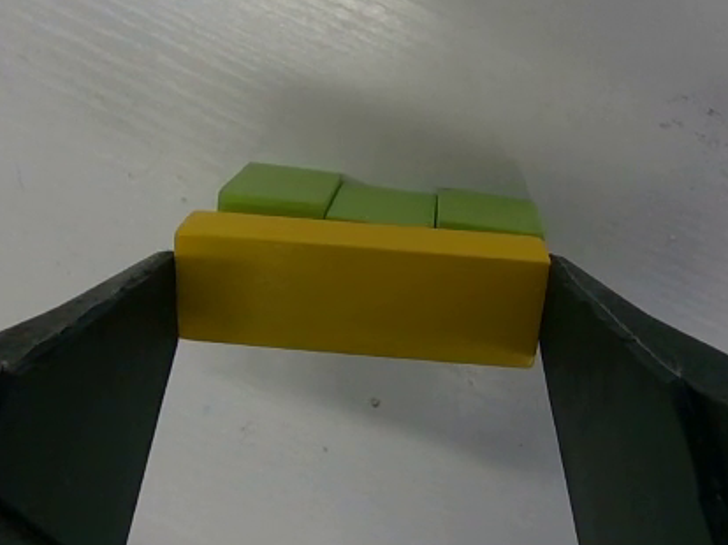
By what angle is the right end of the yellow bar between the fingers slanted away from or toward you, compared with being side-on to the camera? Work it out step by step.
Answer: Ends: right 545,311; left 170,271
Axis, left to right (right, down, forward): (0.99, 0.11, -0.04)
Result: 3° toward
